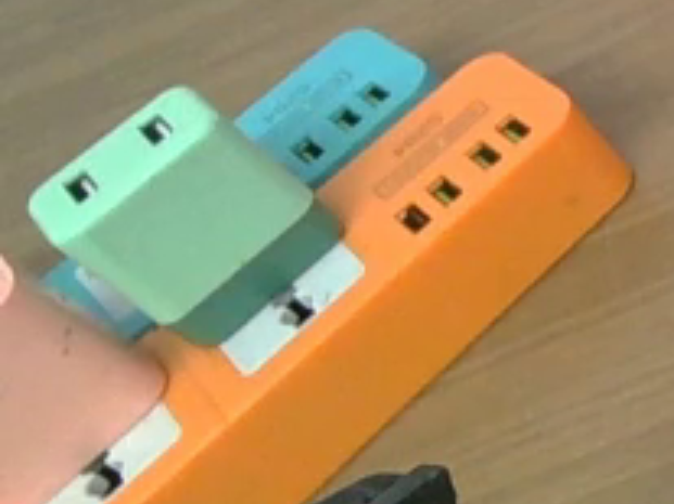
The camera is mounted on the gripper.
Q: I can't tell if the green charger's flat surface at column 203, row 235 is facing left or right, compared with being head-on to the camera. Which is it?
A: Right
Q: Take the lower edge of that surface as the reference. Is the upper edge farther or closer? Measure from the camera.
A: Closer
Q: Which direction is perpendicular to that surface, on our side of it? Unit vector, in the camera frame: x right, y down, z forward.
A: x=0.36, y=0.38, z=-0.85
